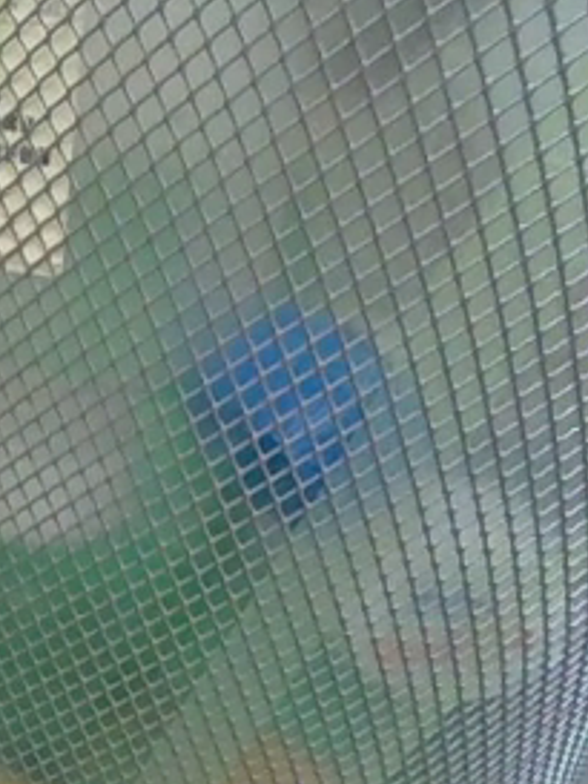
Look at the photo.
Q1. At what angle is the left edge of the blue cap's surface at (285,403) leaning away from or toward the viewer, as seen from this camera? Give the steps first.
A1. Normal (right, down, forward): (0.12, 0.50, -0.86)
Result: Toward the viewer by 7°.

